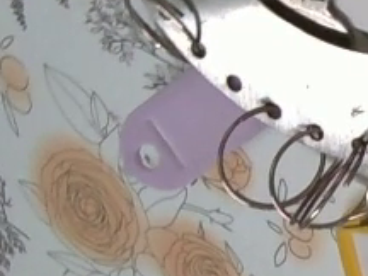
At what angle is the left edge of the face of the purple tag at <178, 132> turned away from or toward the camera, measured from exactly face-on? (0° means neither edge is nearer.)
37 degrees away from the camera.
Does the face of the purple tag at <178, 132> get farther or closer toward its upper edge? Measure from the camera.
Closer.
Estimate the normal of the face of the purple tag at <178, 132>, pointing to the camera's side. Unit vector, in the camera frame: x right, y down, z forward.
[-0.57, 0.29, -0.77]
